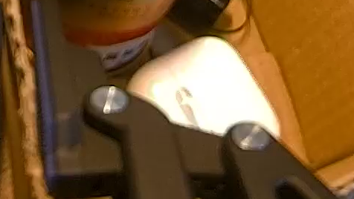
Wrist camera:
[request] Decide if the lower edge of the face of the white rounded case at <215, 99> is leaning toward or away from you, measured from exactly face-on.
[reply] Toward.
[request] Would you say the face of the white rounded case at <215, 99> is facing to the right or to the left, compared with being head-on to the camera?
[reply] Right.
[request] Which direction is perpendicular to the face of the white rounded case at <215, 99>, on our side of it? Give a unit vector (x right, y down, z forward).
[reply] (0.32, -0.41, -0.85)
